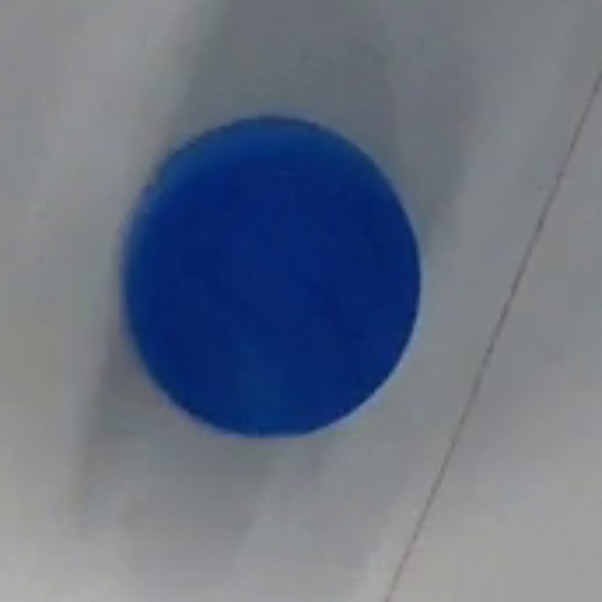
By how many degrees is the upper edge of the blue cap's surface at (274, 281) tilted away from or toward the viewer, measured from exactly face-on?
toward the viewer by 4°

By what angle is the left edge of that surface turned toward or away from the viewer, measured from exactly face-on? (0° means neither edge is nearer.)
toward the viewer by 1°

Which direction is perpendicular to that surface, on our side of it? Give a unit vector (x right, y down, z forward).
x=0.03, y=0.09, z=-1.00

